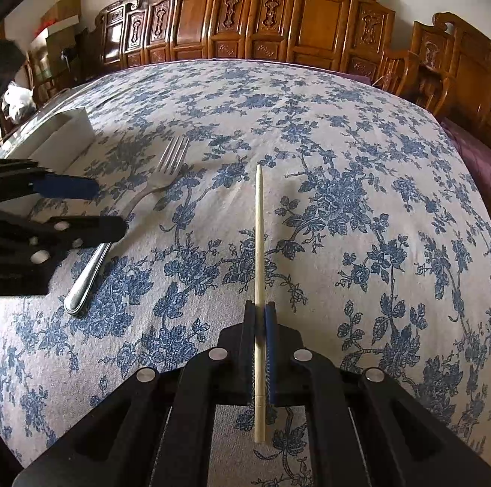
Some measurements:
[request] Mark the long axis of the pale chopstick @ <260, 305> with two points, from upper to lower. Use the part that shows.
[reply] <258, 165> and <261, 442>
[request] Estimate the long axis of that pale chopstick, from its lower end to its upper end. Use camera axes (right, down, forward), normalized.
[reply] [0.03, -0.83, 0.55]
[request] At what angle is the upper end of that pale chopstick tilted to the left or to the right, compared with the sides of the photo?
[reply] 0 degrees
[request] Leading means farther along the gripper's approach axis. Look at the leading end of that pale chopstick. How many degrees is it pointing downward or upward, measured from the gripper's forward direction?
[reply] up by 44 degrees
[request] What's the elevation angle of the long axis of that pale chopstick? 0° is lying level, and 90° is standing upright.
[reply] 0 degrees
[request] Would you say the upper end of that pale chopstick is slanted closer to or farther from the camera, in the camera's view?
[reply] farther
